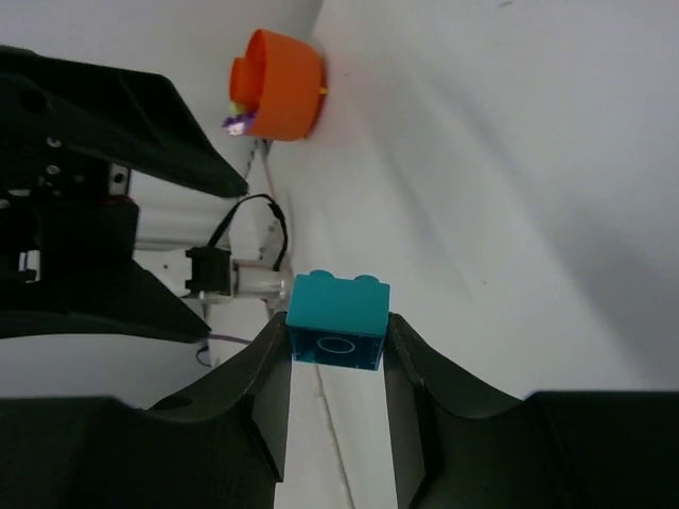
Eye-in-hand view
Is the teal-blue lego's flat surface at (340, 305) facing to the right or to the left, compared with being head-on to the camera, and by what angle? right by 2°
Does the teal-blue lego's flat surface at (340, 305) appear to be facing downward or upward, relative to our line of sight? up
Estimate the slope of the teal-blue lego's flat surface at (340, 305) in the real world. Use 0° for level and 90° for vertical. 68°
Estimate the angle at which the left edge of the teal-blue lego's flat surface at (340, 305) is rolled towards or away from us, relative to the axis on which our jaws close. towards by 2°
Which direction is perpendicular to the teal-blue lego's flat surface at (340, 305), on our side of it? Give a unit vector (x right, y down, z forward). x=0.03, y=-0.62, z=-0.78
